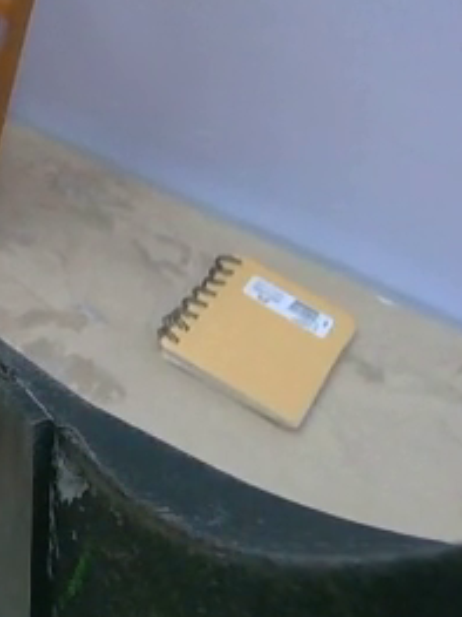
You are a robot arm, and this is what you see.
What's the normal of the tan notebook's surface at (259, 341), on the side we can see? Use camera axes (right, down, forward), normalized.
x=0.37, y=-0.66, z=-0.66

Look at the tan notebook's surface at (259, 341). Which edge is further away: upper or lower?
The upper edge.

